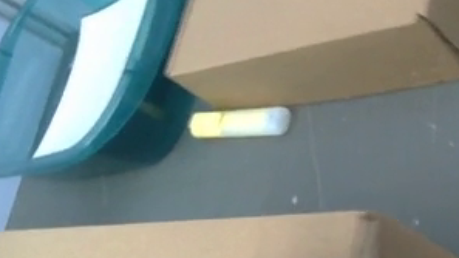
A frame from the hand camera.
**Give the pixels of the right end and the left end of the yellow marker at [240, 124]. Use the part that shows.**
[290, 120] and [189, 127]

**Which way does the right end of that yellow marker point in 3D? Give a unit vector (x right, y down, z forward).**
(0.65, -0.04, -0.76)

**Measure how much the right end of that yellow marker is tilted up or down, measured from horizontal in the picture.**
4° up.

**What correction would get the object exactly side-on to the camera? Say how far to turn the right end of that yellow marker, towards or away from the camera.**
Turn it 48° away from the camera.

